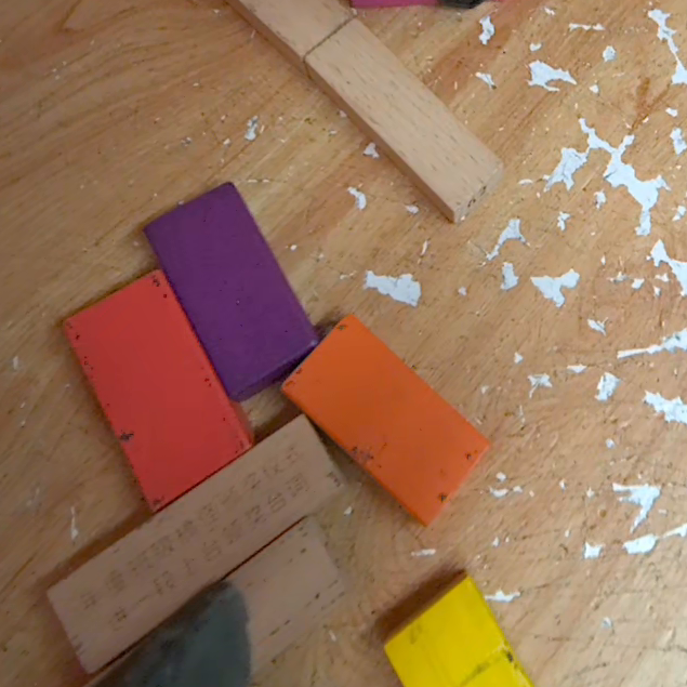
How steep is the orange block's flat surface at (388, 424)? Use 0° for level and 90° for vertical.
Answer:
1°
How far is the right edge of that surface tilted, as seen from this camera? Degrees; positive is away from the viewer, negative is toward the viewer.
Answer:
-5
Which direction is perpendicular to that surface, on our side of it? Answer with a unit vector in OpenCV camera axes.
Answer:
x=-0.14, y=-0.19, z=-0.97
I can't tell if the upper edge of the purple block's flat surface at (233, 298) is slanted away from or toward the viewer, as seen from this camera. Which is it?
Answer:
Away
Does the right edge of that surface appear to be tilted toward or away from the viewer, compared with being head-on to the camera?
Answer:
Toward
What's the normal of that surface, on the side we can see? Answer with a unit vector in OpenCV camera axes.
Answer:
x=-0.13, y=-0.16, z=-0.98
